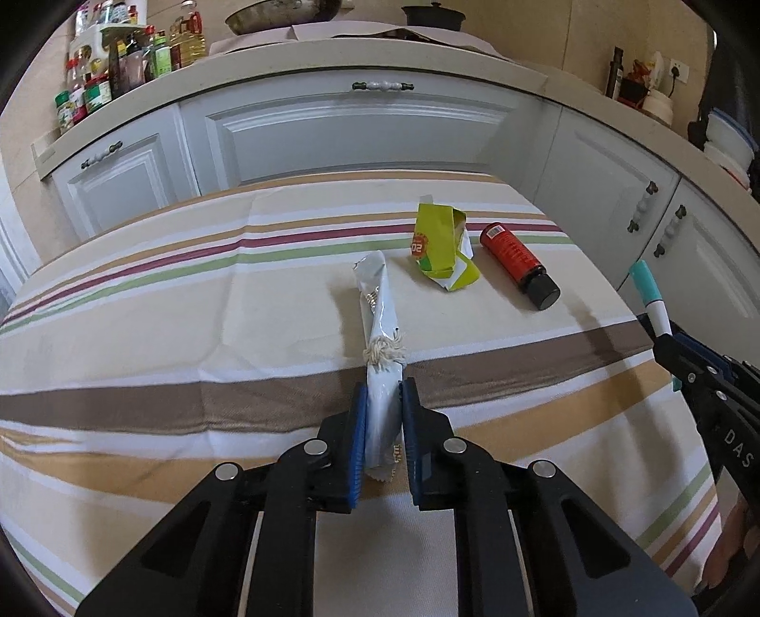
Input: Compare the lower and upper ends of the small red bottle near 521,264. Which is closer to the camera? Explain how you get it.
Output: Ends: upper 487,226; lower 552,304
Axis, lower to upper (right, down, forward): x=-0.37, y=-0.76, z=0.54
Result: Lower
